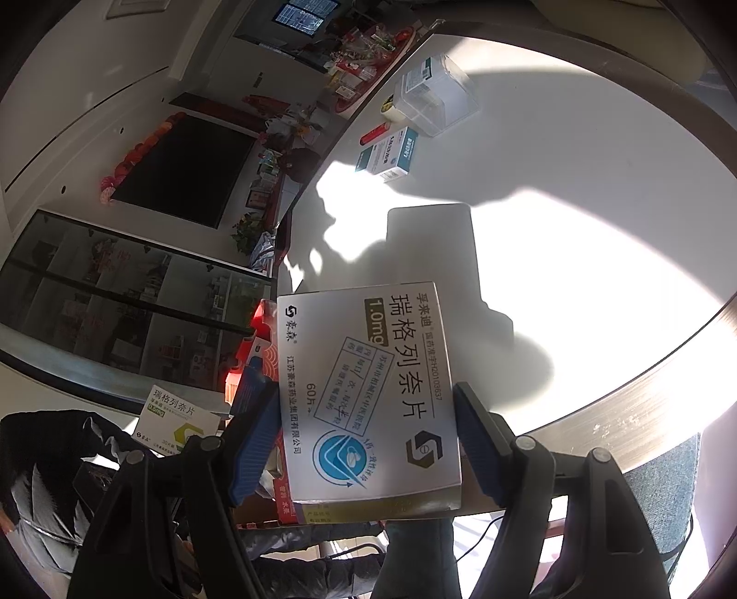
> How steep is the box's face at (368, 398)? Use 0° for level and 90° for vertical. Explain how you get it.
Normal (right, down, forward): (-0.02, -0.39, -0.92)
Up: (-0.79, -0.26, -0.56)
Result: 51 degrees
